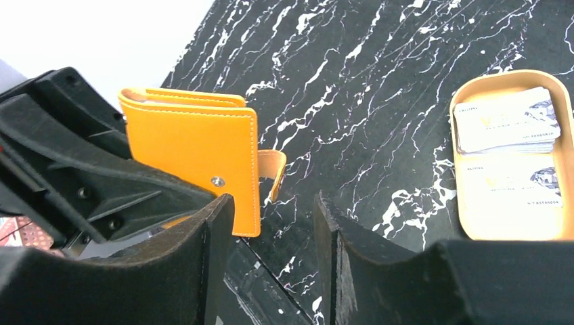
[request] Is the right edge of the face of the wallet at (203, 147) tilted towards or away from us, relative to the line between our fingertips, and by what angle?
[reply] 6° towards
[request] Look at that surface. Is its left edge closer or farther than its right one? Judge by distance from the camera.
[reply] farther
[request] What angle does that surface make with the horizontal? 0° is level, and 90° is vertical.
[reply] 54°
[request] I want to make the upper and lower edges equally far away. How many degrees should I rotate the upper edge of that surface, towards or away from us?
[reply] turn it 37° away from us
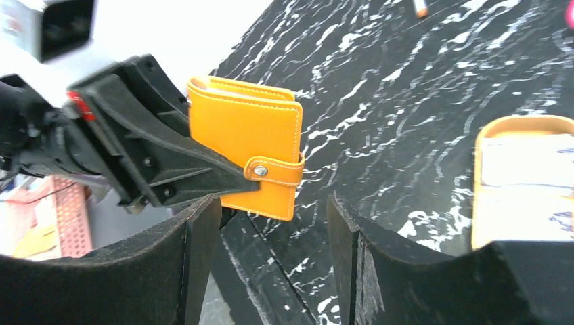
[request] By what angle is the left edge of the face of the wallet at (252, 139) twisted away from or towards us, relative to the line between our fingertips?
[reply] 15° away
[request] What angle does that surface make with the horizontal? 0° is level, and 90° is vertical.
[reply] 55°
